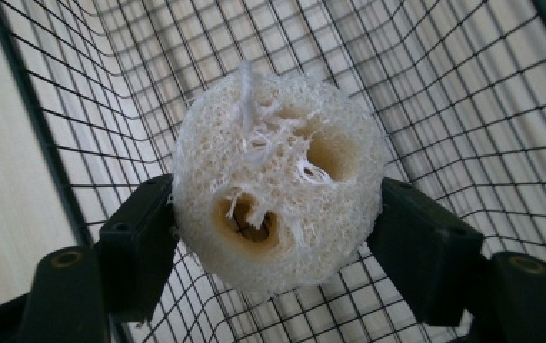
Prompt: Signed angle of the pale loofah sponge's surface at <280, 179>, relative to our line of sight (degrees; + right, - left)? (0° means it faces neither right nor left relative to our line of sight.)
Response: 10

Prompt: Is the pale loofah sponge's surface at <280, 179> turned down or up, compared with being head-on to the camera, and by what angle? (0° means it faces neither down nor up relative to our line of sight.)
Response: 7° down

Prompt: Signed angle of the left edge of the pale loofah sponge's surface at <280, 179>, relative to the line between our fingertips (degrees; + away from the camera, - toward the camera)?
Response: -3

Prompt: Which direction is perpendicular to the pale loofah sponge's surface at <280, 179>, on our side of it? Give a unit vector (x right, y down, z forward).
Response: (0.16, 0.10, -0.98)

